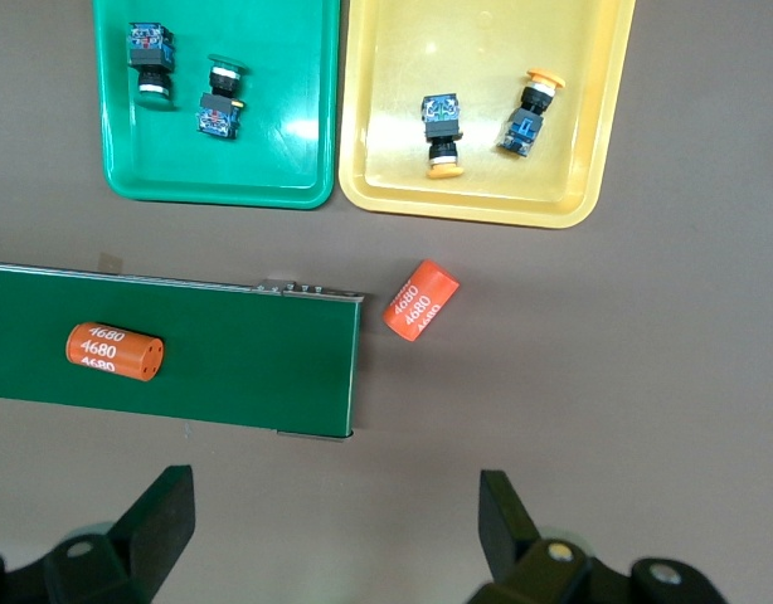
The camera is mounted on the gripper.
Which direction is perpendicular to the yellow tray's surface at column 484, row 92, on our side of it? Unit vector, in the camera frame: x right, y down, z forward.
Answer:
[-0.06, 0.22, -0.97]
